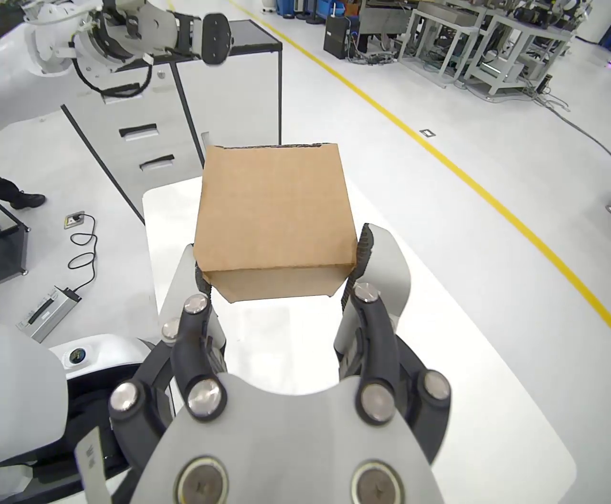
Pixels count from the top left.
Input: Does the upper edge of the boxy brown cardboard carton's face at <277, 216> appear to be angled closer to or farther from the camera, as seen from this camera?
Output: Farther.
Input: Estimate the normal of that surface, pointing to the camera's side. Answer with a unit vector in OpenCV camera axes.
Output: [0.09, -0.35, -0.93]
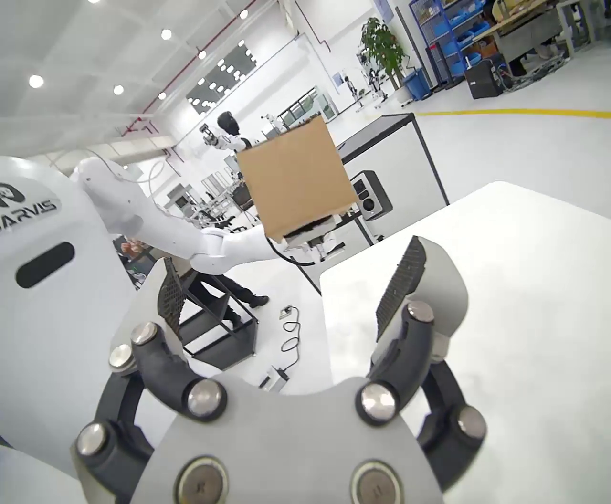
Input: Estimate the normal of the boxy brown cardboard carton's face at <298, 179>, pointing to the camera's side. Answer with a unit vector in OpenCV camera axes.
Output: [-0.07, 0.00, -1.00]
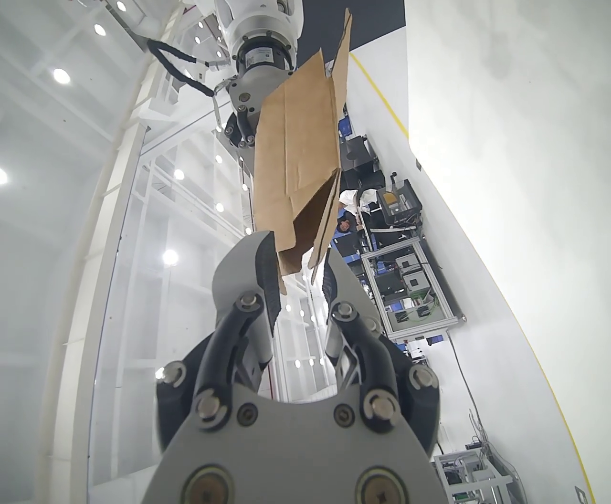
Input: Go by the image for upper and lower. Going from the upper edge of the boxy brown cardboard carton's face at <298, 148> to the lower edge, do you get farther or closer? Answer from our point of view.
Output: Closer.
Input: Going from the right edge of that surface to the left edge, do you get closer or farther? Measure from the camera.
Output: Farther.
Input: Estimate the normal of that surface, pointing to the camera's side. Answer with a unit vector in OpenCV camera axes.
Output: [-0.47, -0.17, -0.87]
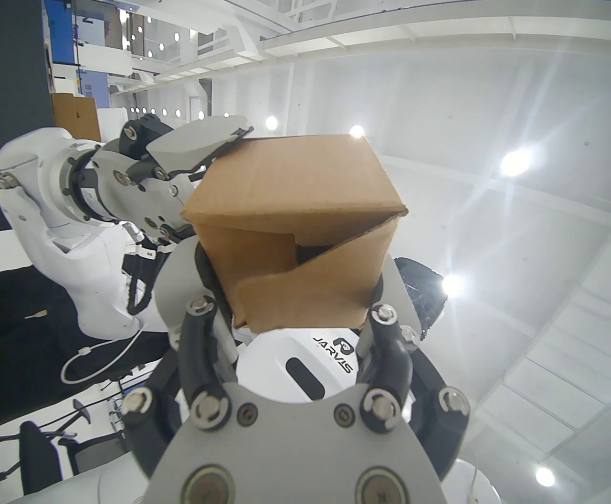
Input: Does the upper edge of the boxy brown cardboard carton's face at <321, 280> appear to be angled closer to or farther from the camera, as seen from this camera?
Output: Closer.
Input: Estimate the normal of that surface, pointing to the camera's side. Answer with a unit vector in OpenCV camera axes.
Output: [0.05, 0.61, -0.79]
